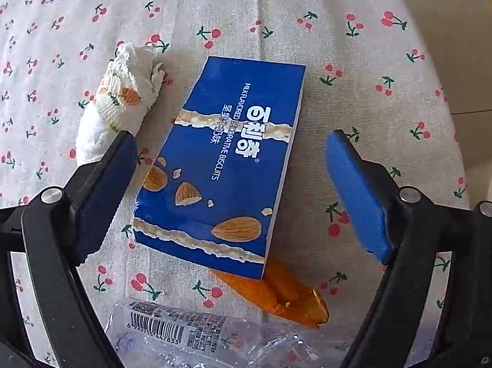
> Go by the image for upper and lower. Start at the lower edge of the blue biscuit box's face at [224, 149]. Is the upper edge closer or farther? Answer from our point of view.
Farther
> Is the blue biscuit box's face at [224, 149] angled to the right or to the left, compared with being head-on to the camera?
To the left
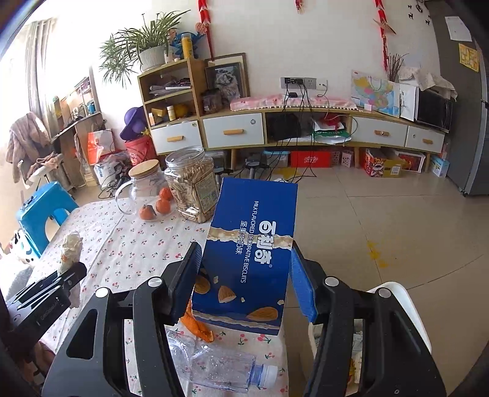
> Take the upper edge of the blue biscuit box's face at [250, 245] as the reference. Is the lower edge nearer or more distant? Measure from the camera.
Nearer
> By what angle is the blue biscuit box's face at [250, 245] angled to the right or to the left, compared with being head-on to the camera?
To the left by 3°
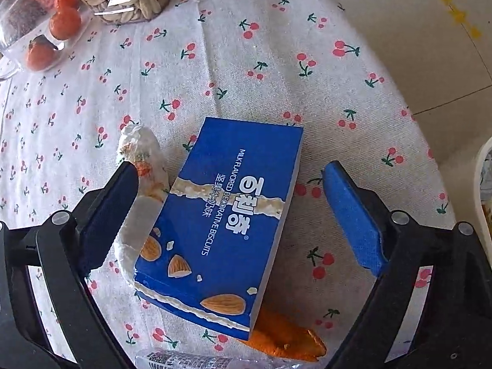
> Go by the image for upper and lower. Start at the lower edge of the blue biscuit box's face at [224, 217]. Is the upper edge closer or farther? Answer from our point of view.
Farther
